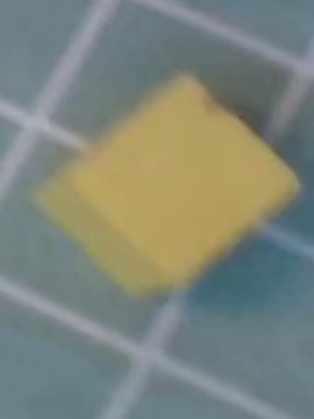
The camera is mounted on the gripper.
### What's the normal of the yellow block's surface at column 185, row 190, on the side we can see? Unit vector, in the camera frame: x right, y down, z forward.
(0.24, -0.15, -0.96)

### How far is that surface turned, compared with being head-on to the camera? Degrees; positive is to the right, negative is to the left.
15

